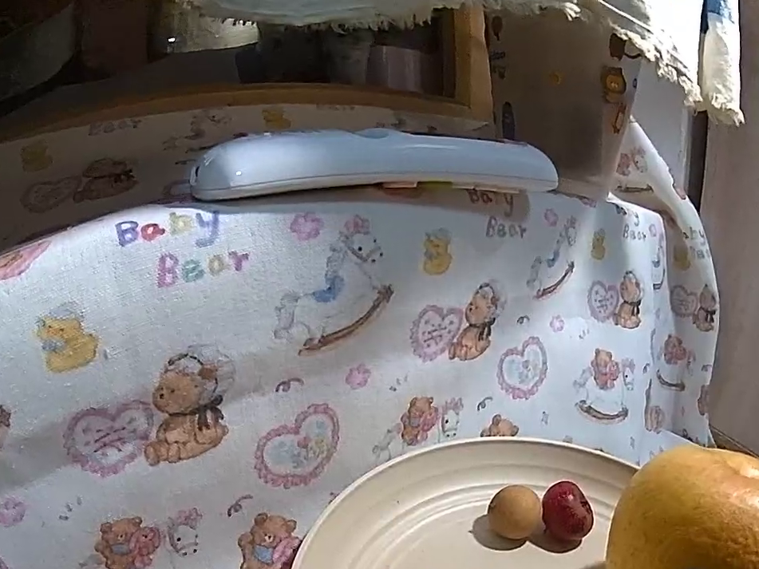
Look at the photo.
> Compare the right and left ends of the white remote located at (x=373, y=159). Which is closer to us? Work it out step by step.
Ends: right (x=559, y=175); left (x=187, y=177)
Axis, left to right (right, down, forward): (0.87, -0.13, 0.48)
Result: Left.
